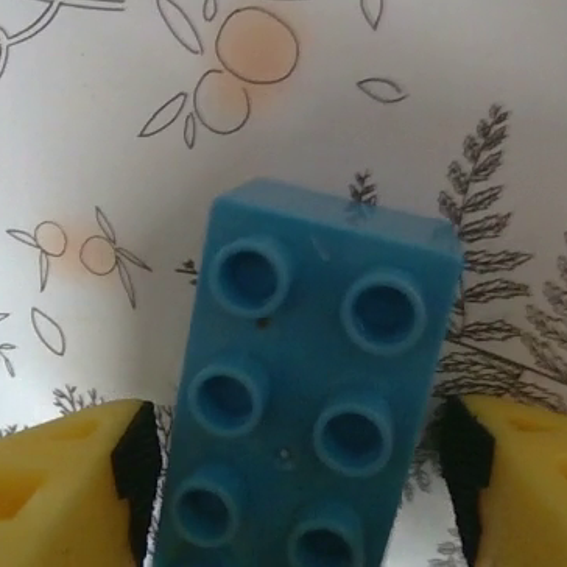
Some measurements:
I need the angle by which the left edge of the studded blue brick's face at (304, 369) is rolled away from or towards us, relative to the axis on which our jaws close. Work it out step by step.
Normal (right, down, forward): (-0.17, 0.28, -0.94)
Line between the fingertips: (1.00, -0.02, -0.02)
Result: 9 degrees away
